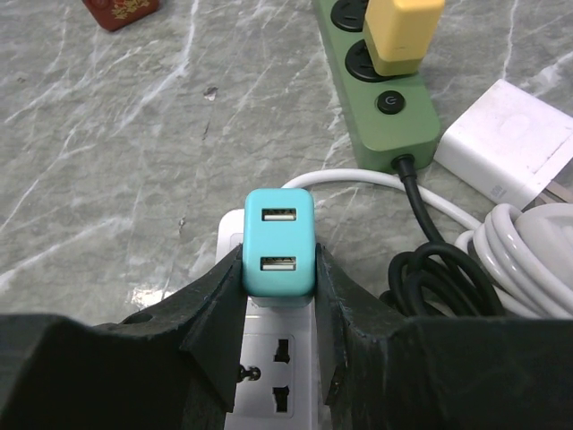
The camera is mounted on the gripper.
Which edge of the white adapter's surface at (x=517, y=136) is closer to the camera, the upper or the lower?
the lower edge
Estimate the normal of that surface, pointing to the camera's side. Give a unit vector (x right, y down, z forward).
(-0.18, -0.37, -0.91)
